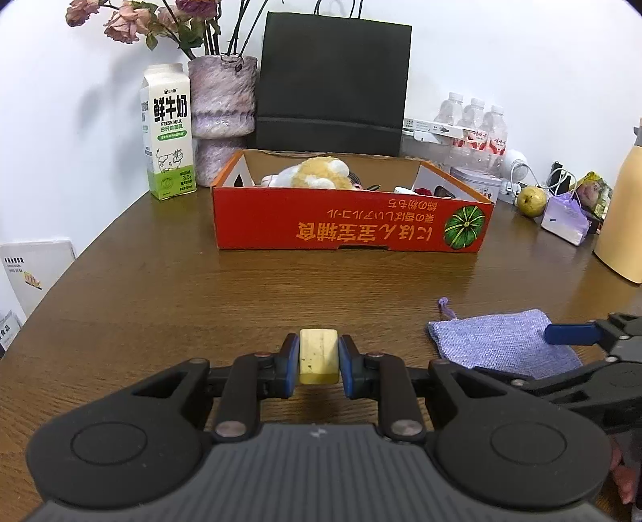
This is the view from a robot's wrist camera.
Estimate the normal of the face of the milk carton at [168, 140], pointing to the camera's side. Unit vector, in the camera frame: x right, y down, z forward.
(0.69, 0.40, -0.61)
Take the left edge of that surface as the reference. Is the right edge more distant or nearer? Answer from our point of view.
more distant
